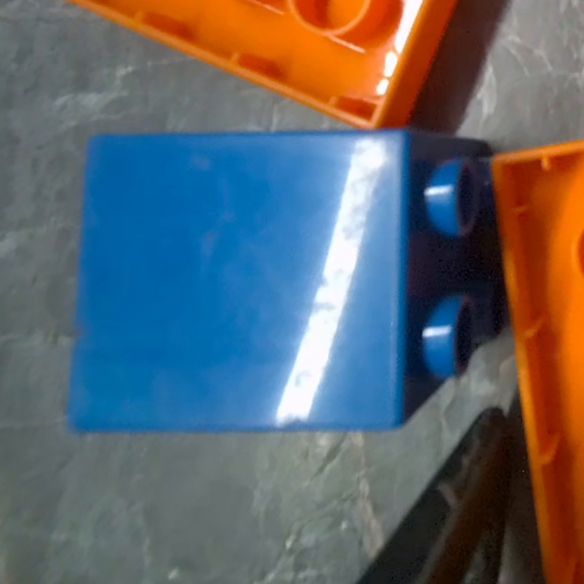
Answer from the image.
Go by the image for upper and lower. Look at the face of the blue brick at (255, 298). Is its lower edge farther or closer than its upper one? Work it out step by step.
Normal (right, down, forward): [-0.50, 0.13, -0.86]
Result: Farther.

